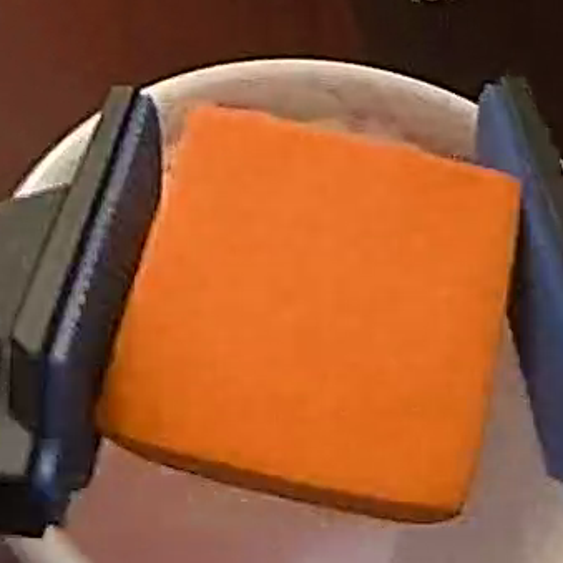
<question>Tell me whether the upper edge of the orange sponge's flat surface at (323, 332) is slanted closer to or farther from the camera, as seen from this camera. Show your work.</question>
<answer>Normal (right, down, forward): [0.03, -0.31, -0.95]
Result: farther from the camera</answer>
